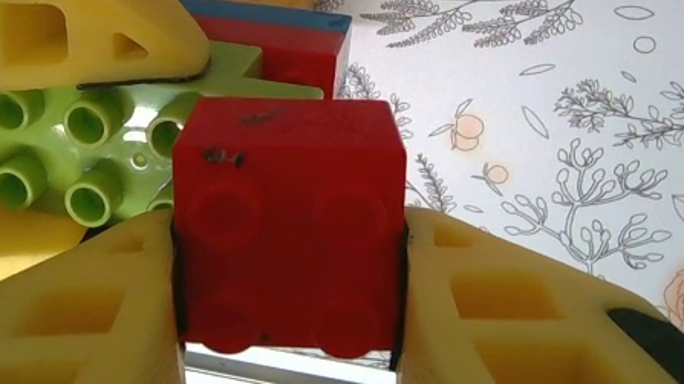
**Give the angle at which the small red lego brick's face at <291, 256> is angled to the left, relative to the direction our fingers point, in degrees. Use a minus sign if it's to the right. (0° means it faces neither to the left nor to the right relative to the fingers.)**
4

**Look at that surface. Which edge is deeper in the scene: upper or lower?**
Lower.

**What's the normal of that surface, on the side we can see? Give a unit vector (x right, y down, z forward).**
[0.03, 0.41, -0.91]

